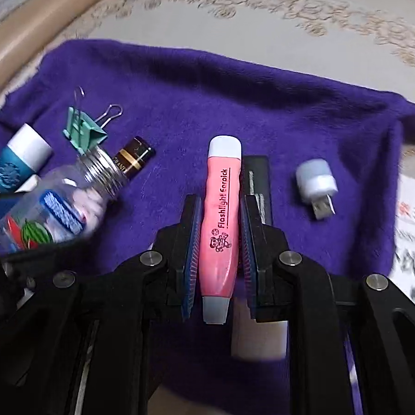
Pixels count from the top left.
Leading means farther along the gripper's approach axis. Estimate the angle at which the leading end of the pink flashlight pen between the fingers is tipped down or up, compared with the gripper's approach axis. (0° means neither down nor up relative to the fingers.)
42° up.
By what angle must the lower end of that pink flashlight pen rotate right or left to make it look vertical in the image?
Turn it 3° right.
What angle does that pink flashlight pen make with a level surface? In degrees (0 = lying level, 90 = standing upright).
3°.
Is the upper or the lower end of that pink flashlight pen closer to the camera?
The lower end.
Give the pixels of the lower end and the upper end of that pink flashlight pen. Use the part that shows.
x=214, y=324 and x=225, y=135
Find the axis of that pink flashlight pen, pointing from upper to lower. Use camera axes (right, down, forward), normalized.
[-0.08, 0.95, -0.31]
